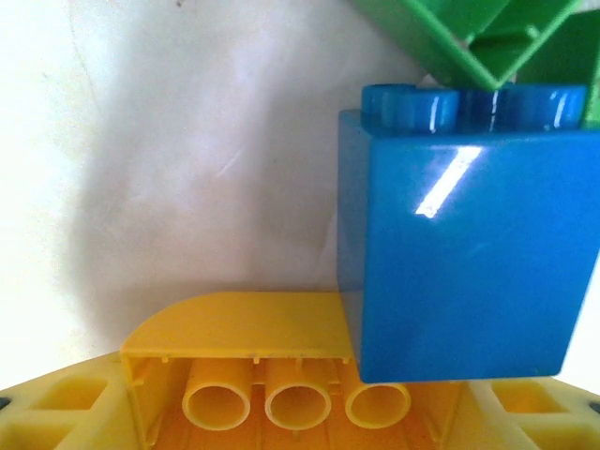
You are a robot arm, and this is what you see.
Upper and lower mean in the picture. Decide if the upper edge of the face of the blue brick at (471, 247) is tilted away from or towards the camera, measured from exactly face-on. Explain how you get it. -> Normal (right, down, forward): [0.01, 0.37, -0.93]
Result: Towards.
